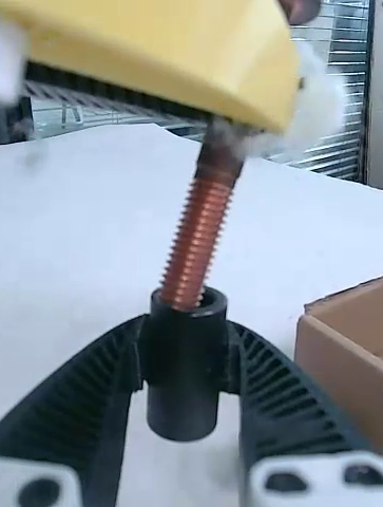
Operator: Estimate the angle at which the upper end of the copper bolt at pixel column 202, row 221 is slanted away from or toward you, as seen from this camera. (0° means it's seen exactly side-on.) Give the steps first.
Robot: Ends: upper column 228, row 131; lower column 177, row 309
Axis, lower to upper (right, down, forward): x=0.26, y=-0.91, z=-0.33
Result: Toward by 16°
